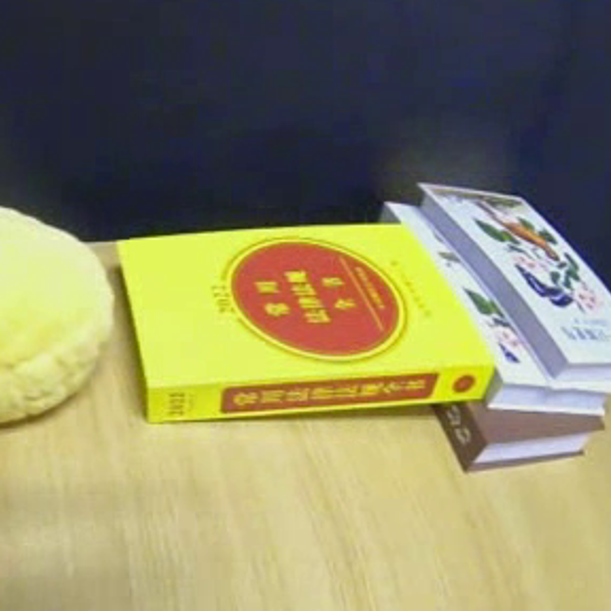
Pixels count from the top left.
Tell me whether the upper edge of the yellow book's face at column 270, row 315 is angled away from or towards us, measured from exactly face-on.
Away from us.
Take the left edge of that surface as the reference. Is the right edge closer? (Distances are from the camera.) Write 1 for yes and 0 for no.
0
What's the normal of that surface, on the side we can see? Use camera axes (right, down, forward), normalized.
[0.14, -0.75, -0.65]
